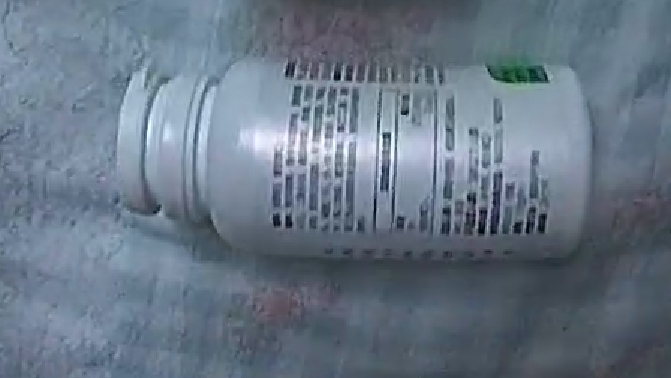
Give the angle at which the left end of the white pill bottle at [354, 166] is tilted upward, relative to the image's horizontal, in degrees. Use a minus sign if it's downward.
1
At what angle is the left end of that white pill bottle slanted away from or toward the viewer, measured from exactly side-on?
6° away from the viewer
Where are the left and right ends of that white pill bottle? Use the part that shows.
[114, 151] and [593, 156]
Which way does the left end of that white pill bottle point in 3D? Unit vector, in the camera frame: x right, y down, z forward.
(-0.99, -0.02, 0.12)
